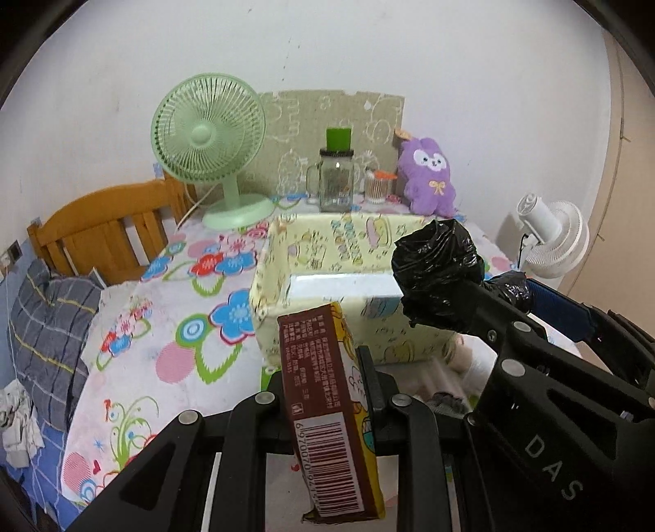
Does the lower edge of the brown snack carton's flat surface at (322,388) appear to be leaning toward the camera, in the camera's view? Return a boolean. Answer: true
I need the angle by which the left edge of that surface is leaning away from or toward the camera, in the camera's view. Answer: 13 degrees away from the camera
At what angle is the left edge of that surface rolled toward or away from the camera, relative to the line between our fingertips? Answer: 12 degrees away from the camera
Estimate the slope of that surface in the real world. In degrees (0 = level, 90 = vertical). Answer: 18 degrees
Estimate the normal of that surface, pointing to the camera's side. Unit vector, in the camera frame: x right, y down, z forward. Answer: x=-0.20, y=-0.64, z=-0.74
